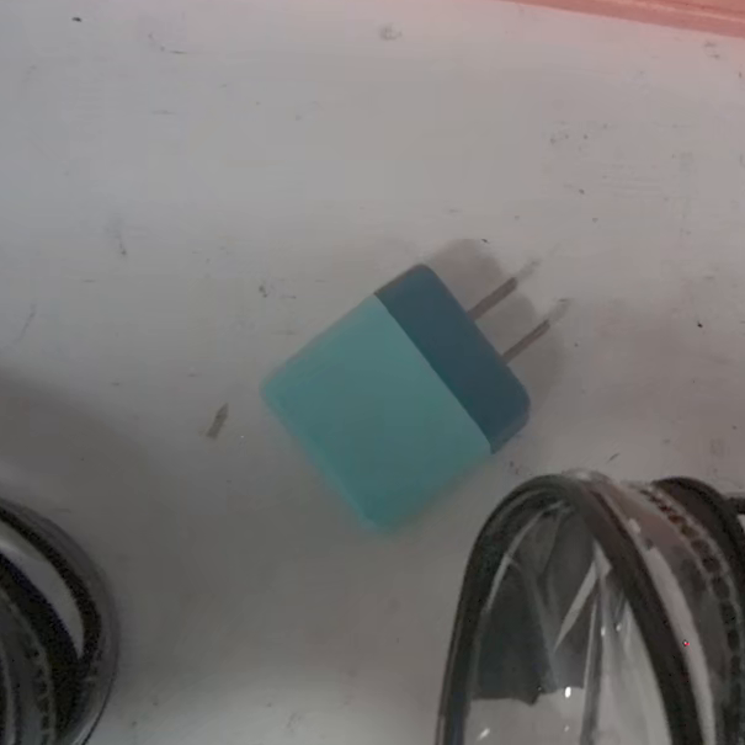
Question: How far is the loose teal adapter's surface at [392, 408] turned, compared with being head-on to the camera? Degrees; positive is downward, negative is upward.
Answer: -10

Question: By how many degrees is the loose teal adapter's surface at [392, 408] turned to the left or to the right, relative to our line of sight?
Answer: 8 degrees to the left

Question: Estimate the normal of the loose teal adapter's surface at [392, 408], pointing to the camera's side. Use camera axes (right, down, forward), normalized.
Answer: x=-0.16, y=-0.22, z=-0.96

